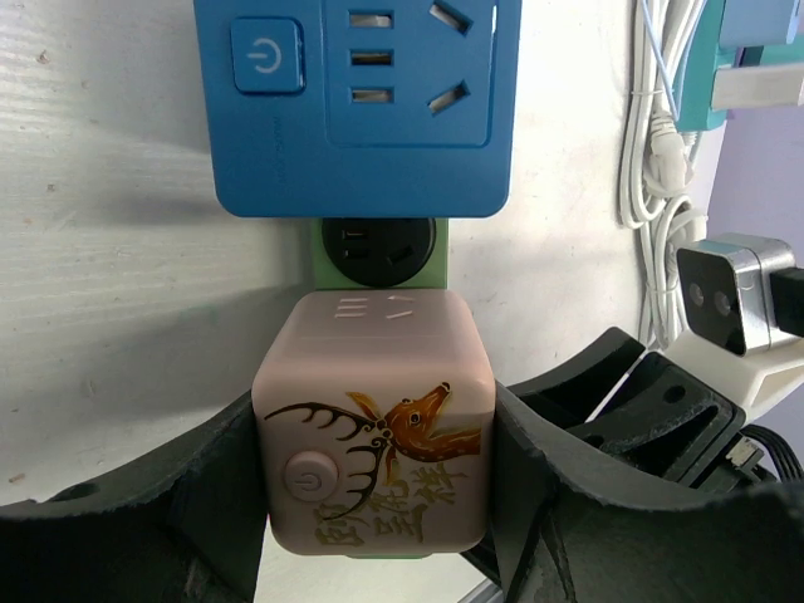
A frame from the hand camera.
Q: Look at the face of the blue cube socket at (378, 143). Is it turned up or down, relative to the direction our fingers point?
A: Up.
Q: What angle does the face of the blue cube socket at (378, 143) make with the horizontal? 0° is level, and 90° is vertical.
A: 40 degrees.
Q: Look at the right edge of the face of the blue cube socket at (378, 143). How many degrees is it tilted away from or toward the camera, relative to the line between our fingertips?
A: Away from the camera by 4 degrees.
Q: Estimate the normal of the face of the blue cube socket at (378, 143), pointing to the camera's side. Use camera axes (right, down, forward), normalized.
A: [0.07, 0.30, -0.95]
